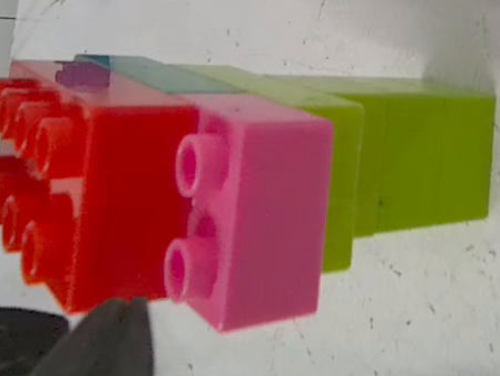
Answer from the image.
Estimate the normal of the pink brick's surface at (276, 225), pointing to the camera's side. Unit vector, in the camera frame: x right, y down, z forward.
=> x=0.46, y=0.24, z=-0.86
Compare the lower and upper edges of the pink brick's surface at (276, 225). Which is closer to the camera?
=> upper
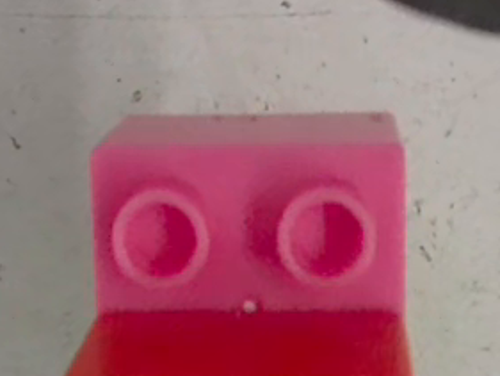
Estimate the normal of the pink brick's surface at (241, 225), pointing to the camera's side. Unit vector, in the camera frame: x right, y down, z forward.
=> x=-0.03, y=0.09, z=-1.00
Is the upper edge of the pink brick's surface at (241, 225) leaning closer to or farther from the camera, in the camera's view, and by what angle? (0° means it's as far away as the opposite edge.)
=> 7° closer
